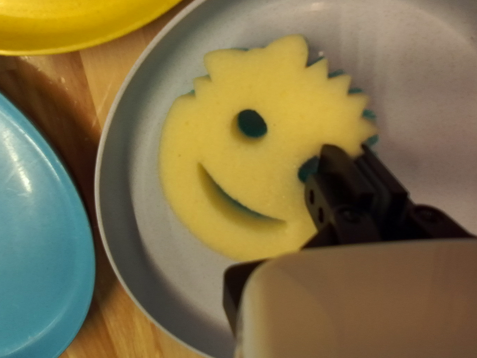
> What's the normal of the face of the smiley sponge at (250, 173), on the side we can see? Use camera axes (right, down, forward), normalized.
x=-0.12, y=0.28, z=-0.95
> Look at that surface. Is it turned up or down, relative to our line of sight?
Down.
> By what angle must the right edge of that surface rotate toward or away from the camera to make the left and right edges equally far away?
Turn it 5° away from the camera.
